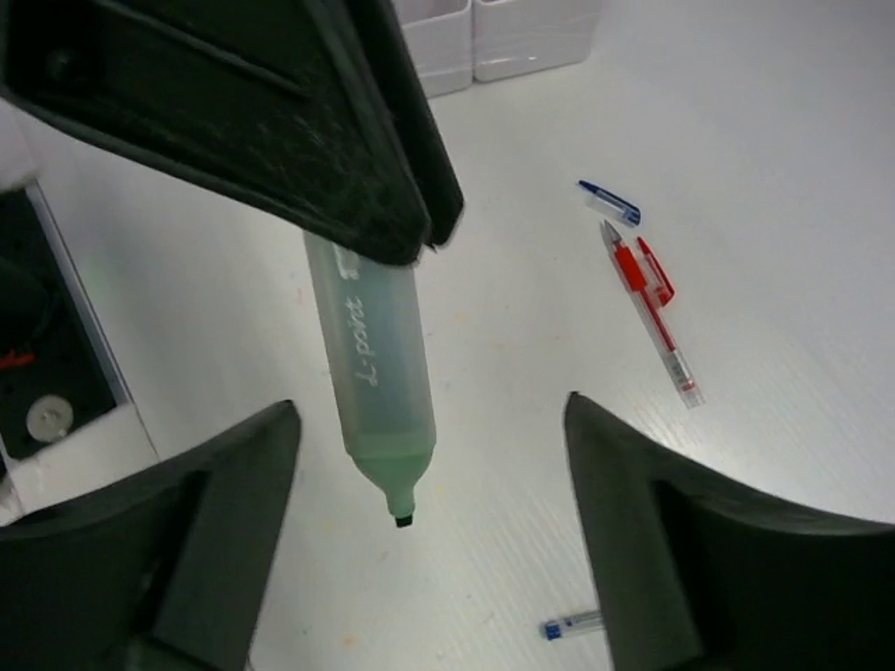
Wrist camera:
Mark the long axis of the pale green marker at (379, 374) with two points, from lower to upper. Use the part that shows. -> (413, 524) and (345, 226)
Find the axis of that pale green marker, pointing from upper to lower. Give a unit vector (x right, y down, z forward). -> x=0.16, y=0.92, z=0.36
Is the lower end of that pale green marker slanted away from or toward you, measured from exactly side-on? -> Away
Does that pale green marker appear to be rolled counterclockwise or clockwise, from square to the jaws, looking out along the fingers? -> CCW
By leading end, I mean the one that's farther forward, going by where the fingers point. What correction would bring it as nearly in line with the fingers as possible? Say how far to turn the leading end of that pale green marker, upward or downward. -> Turn it down by 62°
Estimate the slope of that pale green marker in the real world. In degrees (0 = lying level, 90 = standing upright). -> 39°
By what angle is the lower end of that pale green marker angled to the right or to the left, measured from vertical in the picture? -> Right by 13°
